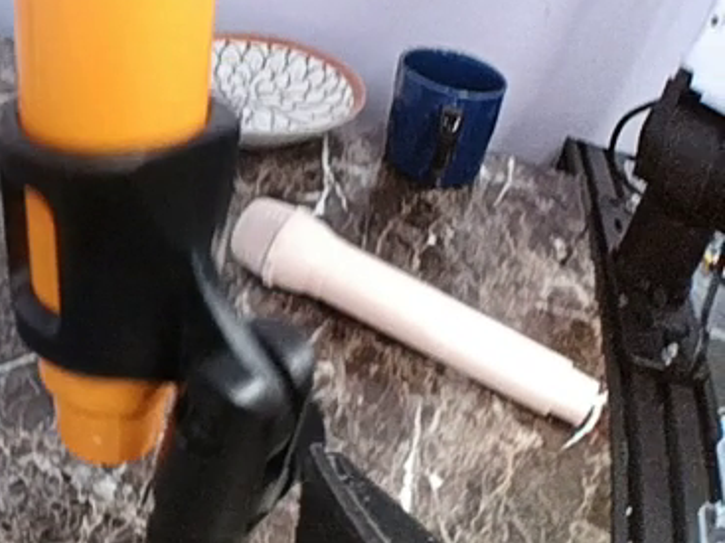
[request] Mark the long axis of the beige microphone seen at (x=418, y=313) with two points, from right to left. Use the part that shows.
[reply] (x=596, y=411) and (x=240, y=217)
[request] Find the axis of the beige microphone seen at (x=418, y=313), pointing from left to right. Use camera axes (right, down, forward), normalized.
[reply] x=0.88, y=0.47, z=-0.12
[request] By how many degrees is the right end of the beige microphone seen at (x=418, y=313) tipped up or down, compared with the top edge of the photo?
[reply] Down by 29 degrees.
